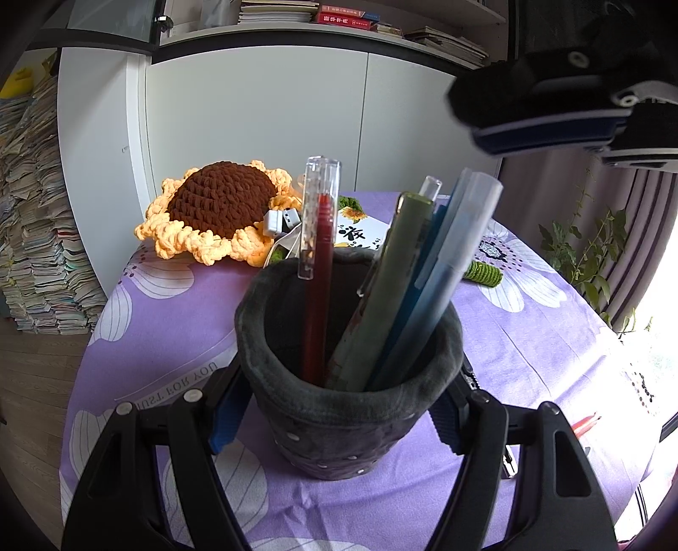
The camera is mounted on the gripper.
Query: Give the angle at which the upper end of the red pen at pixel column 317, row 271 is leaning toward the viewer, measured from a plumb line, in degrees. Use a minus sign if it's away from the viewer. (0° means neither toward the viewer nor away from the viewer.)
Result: -35
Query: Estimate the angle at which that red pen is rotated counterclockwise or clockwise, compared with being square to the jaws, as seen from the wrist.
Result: CW by 2°.
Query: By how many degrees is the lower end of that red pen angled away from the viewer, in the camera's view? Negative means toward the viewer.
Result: 1
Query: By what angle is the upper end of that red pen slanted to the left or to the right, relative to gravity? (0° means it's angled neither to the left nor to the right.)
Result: Right by 1°.
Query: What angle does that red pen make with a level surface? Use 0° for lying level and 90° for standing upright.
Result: 55°.
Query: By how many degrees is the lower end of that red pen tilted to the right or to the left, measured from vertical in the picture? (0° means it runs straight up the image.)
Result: Left by 3°.
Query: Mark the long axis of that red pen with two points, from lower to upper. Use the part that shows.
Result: column 314, row 386 and column 324, row 157
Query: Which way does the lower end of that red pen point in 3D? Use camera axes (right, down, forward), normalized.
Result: [-0.05, 1.00, 0.03]
